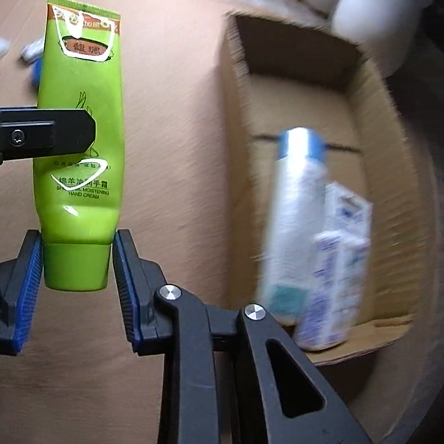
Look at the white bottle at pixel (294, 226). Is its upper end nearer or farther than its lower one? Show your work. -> Ends: upper (303, 127); lower (268, 322)
Axis, lower to upper (right, down, forward): [0.26, -0.91, 0.33]
Result: Farther.
